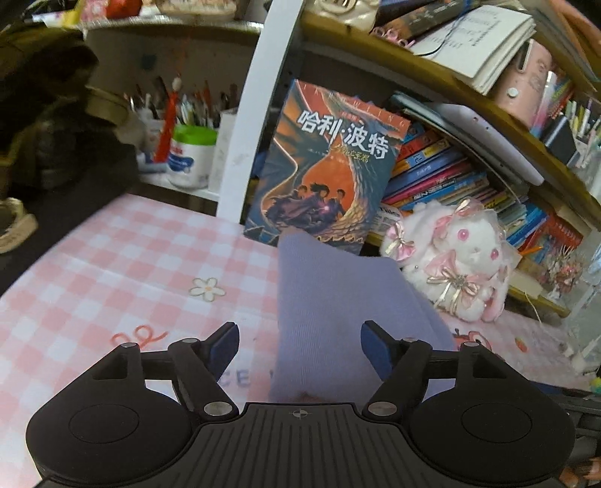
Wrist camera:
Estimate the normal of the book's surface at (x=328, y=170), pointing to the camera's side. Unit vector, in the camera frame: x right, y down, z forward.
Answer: [-0.13, 0.26, -0.96]
